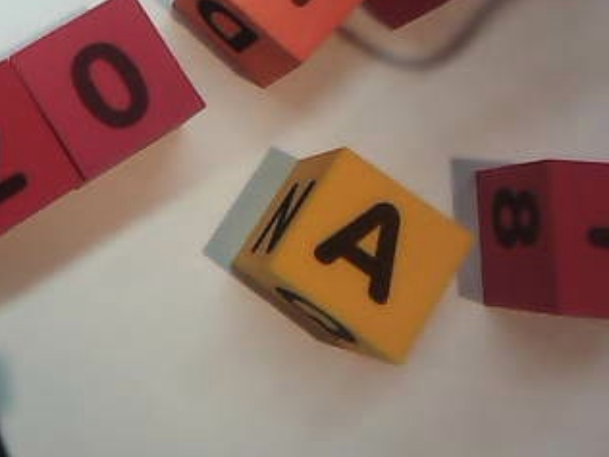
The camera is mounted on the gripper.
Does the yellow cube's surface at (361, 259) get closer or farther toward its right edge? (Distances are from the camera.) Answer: farther
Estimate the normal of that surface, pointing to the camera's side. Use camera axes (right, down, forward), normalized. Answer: (0.30, -0.02, -0.95)
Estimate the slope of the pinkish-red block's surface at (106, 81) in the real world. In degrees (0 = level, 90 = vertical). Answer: 1 degree
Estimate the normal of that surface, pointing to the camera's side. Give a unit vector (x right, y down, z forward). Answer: (0.30, -0.03, -0.95)
